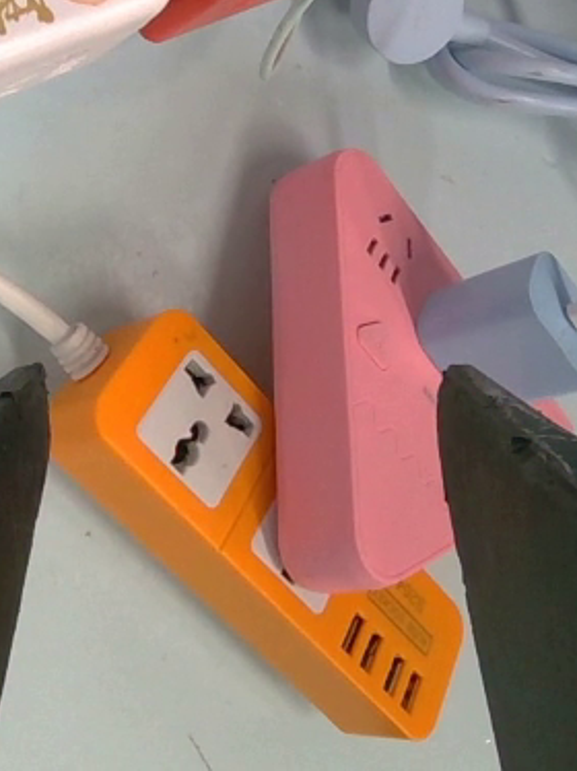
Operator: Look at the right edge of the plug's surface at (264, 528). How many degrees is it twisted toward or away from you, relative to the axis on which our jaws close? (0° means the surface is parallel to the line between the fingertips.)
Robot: 39 degrees away.
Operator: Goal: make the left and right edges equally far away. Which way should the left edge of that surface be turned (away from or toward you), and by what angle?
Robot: Turn it 39 degrees away from me.
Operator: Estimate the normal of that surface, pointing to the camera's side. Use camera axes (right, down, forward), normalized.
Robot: x=0.65, y=-0.14, z=-0.75
